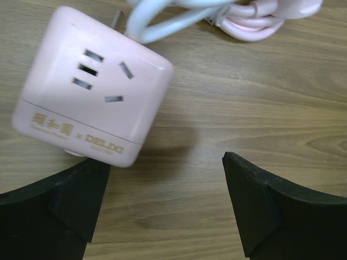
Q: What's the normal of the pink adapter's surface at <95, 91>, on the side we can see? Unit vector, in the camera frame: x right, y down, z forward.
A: [0.21, 0.22, -0.95]
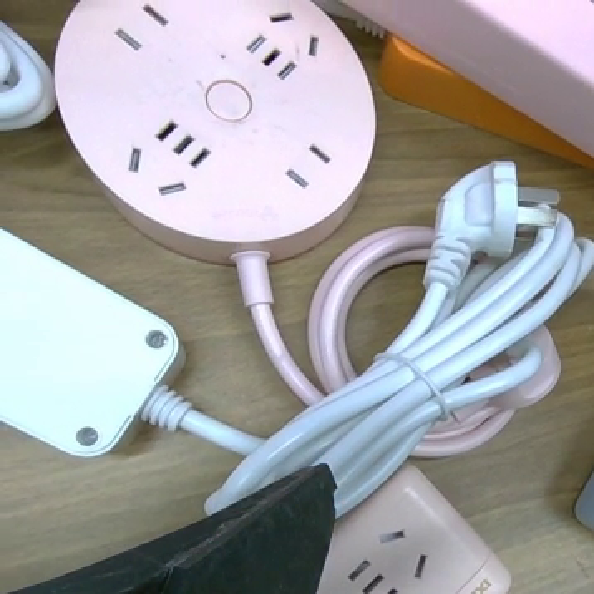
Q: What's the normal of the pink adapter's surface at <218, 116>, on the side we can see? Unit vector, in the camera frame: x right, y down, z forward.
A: [0.06, -0.21, -0.98]
